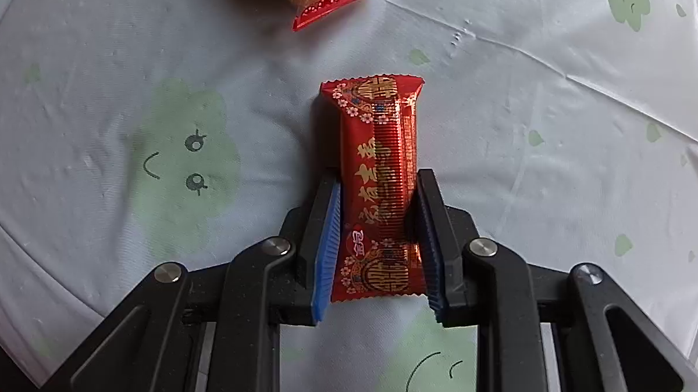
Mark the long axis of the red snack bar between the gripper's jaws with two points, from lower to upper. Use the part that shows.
(379,302) and (377,74)
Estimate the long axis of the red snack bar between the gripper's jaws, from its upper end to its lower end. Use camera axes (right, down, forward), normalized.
[0.01, 0.99, 0.12]
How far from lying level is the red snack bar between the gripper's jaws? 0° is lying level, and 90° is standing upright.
8 deg.
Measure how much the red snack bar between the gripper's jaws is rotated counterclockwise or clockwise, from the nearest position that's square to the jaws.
1 deg CCW.
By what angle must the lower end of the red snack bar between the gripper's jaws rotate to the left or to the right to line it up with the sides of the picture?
Turn it 1 deg left.
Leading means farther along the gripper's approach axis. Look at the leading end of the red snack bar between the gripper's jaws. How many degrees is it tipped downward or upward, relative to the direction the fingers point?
64 deg up.
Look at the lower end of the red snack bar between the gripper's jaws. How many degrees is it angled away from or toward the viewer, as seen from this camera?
6 deg away.
